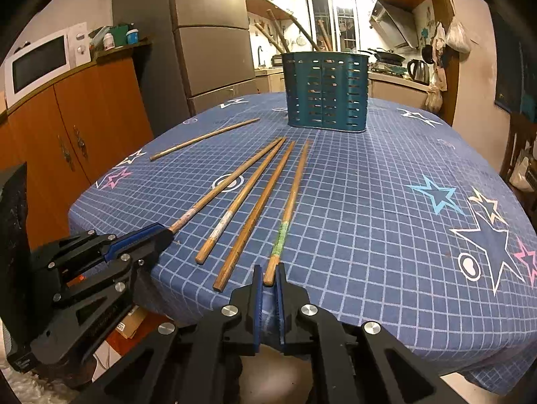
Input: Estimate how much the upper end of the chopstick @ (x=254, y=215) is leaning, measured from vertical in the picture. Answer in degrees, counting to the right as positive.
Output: 27
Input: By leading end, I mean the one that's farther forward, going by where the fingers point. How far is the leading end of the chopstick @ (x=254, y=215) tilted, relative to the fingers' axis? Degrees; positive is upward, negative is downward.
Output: 29
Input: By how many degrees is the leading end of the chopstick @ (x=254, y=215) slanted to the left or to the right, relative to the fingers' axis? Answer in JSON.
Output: {"direction": "right", "degrees": 20}
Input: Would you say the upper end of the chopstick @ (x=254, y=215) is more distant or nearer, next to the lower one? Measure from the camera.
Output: More distant
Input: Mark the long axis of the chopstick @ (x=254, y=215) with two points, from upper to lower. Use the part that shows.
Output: (x=293, y=141) and (x=216, y=291)
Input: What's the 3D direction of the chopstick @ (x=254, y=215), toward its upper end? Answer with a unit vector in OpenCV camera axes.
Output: x=0.29, y=-0.61, z=0.74
